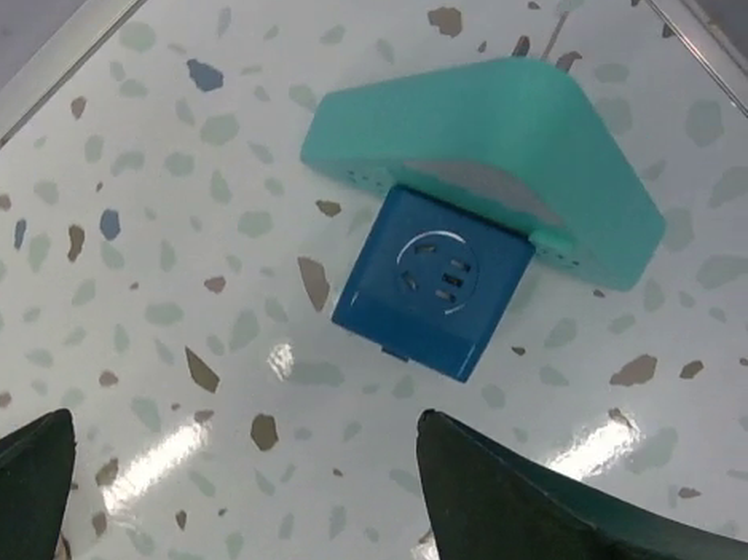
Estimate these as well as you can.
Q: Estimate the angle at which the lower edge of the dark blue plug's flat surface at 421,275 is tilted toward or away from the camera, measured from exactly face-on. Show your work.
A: Normal (right, down, forward): x=-0.03, y=-0.04, z=-1.00
Result: Toward by 3 degrees
